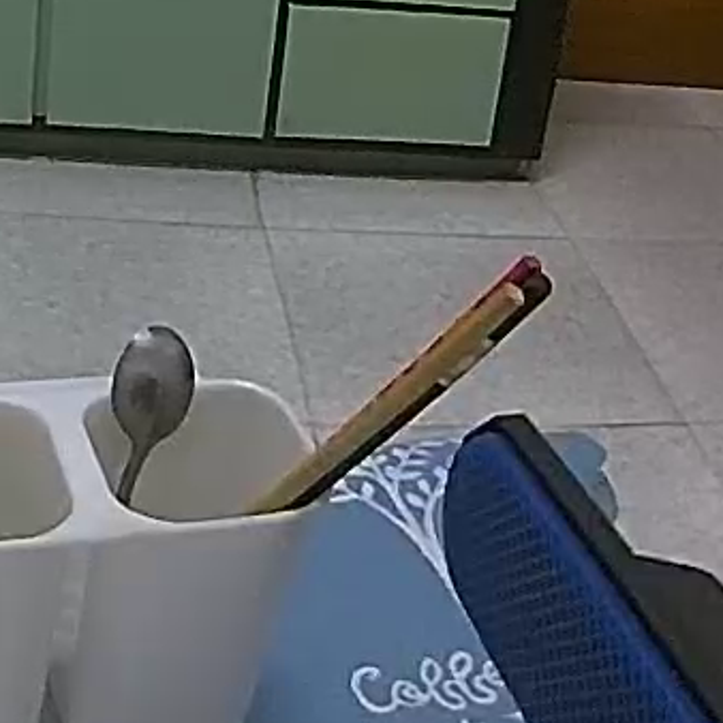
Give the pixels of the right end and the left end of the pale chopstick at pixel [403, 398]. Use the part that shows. [542, 269] and [258, 521]
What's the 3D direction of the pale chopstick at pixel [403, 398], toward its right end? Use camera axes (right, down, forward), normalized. x=0.64, y=-0.59, z=-0.50
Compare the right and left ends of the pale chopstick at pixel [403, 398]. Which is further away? the left end
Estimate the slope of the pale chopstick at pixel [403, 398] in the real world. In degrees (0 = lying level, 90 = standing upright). 60 deg
